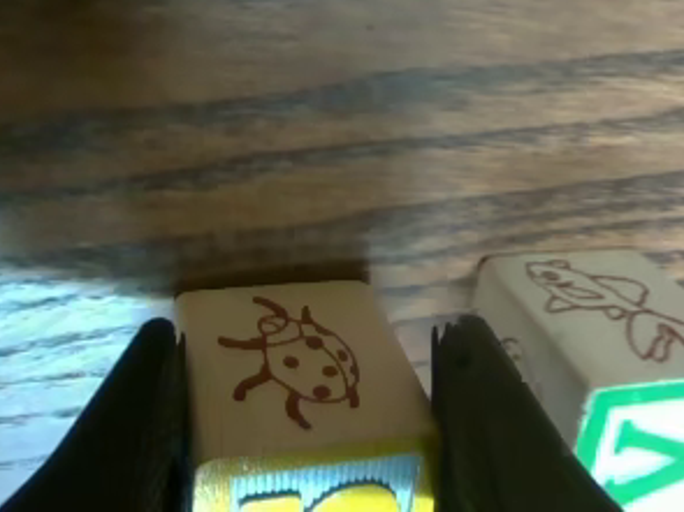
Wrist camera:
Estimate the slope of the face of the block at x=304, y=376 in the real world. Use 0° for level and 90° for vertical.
86°.
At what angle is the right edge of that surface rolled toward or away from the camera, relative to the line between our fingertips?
2° away.
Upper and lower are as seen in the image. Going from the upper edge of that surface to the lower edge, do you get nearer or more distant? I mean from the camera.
Nearer.
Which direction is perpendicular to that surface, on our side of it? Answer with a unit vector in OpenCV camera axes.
x=0.07, y=-0.88, z=-0.47
